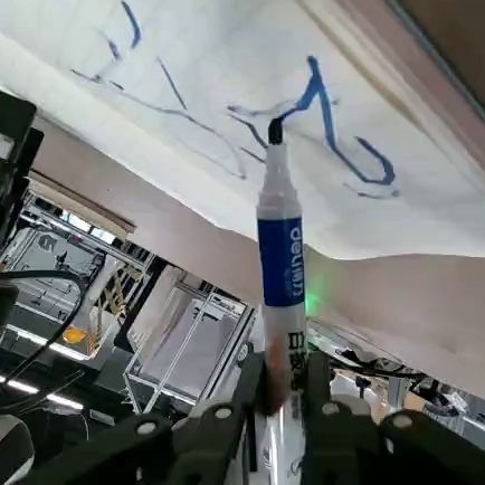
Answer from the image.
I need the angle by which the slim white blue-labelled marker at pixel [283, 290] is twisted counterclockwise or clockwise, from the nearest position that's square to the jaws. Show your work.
Ends: lower [293, 483]; upper [275, 118]
Axis, upper to lower (right, down, forward): x=0.07, y=0.97, z=0.24
Fingers: x=0.17, y=-0.17, z=0.97
Result: CCW by 1 degree
